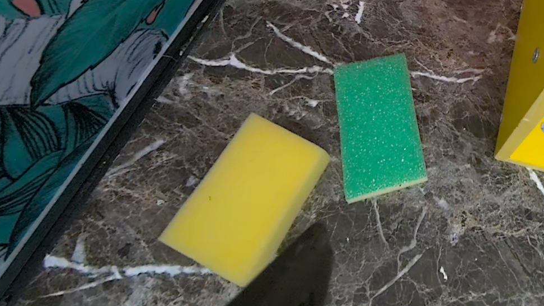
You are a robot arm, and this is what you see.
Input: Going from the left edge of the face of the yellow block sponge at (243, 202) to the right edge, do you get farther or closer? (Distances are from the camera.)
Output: closer
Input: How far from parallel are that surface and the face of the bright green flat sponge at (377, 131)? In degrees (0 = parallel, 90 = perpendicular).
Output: 1 degree
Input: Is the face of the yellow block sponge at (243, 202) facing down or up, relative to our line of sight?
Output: up
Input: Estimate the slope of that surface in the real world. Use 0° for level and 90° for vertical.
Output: 1 degree
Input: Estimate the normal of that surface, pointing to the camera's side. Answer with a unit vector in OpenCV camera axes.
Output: (-0.30, -0.24, -0.92)
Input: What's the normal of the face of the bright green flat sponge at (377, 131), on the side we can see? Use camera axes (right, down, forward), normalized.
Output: (-0.29, -0.24, -0.93)
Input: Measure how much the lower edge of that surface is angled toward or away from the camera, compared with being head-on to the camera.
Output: toward the camera by 15 degrees
